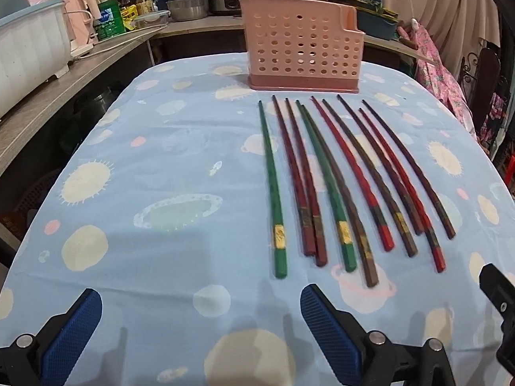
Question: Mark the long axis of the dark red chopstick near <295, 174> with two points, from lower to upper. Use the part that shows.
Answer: <311, 256> and <272, 95>

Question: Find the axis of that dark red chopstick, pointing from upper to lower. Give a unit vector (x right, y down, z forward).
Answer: x=0.05, y=0.73, z=-0.68

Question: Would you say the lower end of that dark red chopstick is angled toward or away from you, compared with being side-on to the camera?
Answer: toward

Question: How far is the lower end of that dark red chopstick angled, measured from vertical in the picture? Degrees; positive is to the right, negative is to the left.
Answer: 14

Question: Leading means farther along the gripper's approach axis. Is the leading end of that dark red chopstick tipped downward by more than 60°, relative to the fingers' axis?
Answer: no

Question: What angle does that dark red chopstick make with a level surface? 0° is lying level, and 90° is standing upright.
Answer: 1°

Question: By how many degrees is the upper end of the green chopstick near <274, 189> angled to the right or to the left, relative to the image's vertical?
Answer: left by 7°

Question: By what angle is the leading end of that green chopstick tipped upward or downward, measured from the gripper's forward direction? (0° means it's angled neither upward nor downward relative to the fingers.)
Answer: up by 38°

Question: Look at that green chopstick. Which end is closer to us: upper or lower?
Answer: lower

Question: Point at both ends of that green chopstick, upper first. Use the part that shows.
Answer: <259, 101> and <281, 278>

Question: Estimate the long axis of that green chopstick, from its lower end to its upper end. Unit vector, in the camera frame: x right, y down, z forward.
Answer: x=-0.04, y=-0.73, z=0.68

